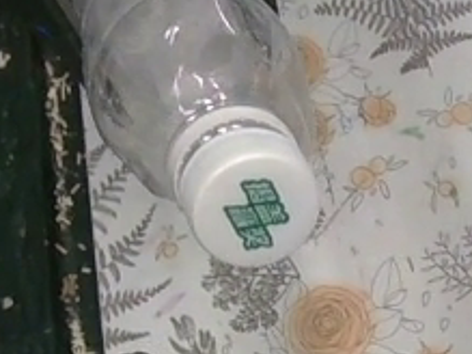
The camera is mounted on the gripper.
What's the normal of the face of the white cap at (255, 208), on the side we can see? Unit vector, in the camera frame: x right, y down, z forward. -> (0.20, 0.43, -0.88)
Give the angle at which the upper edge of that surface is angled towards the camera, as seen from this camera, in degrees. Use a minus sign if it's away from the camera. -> 28
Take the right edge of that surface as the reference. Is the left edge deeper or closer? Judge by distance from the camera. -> Closer
